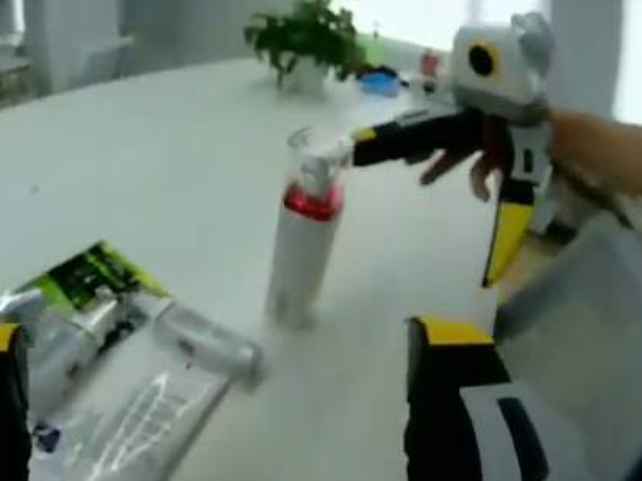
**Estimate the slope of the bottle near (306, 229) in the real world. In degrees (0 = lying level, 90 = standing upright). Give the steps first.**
Ends: upper (321, 130); lower (284, 327)
Axis, lower to upper (right, down, forward): [0.18, -0.81, -0.56]
Up: [0.18, -0.78, -0.60]
Result: 87°.

